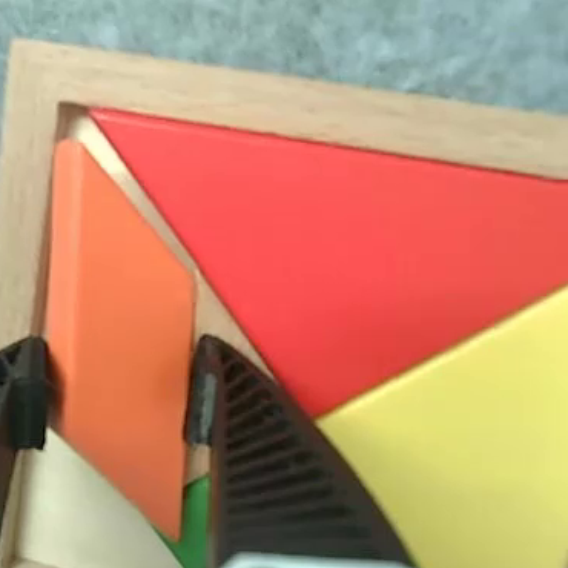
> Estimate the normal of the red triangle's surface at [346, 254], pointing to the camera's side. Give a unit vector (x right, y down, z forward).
(0.01, 0.29, -0.96)
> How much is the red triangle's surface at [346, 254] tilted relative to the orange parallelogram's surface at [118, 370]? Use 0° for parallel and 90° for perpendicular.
42°
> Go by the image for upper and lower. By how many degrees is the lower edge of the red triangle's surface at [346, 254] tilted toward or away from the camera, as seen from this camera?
15° away from the camera
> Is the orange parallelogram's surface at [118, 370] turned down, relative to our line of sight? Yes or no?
Yes
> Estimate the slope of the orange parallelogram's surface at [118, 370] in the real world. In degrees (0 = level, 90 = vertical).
41°
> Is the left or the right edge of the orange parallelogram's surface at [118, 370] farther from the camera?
The right edge
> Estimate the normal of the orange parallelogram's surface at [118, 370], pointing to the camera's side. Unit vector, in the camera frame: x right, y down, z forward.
(0.67, 0.14, -0.72)
